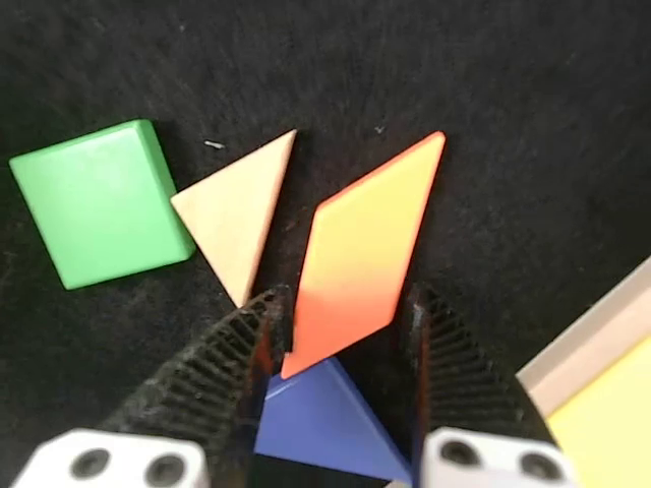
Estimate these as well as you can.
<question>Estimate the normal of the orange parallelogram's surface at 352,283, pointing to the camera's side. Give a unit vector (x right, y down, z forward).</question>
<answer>x=0.03, y=0.26, z=-0.97</answer>
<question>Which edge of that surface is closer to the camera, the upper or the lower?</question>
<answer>The upper edge.</answer>
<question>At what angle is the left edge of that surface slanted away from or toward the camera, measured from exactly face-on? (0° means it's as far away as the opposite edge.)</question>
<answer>5° toward the camera.</answer>
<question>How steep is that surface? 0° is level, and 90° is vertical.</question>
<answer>4°.</answer>
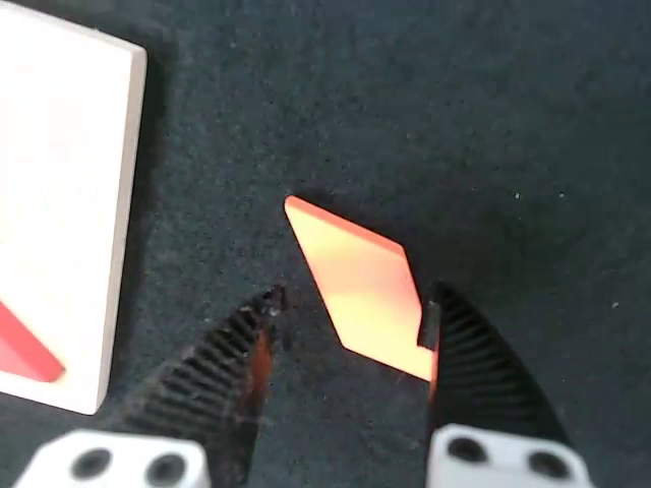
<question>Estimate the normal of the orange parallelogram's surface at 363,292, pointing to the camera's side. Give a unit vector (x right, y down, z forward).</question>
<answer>x=-0.03, y=0.52, z=-0.85</answer>
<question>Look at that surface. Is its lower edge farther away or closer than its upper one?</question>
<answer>Farther away.</answer>
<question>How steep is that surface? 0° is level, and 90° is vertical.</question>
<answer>3°.</answer>
